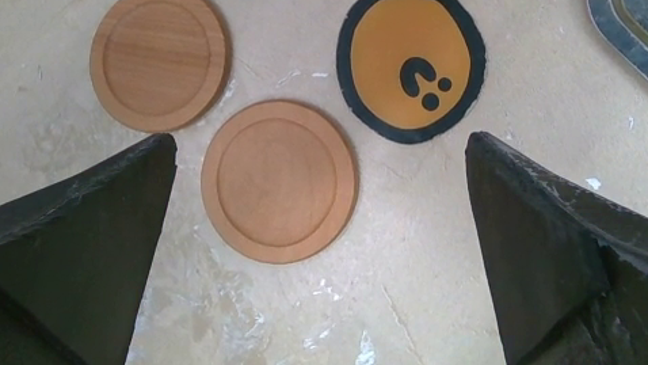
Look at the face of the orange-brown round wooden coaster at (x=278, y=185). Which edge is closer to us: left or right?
right

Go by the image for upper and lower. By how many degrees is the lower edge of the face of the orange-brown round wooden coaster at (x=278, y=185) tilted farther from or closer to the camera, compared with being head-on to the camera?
8° farther

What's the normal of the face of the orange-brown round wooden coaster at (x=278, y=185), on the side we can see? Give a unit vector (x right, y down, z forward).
(-0.23, 0.13, -0.97)

